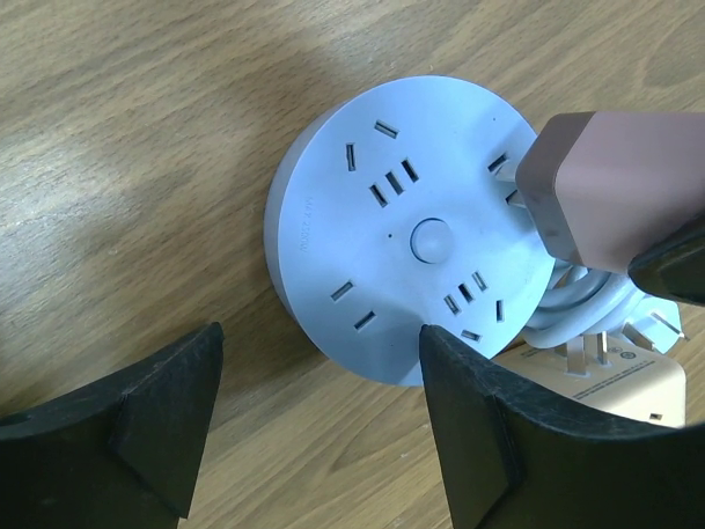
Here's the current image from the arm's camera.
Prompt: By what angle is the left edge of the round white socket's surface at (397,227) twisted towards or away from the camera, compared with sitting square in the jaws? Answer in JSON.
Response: {"direction": "towards", "degrees": 15}

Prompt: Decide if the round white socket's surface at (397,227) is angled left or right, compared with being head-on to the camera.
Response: right

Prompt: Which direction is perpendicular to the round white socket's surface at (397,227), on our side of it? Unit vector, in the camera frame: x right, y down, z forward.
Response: (0.30, 0.16, -0.94)

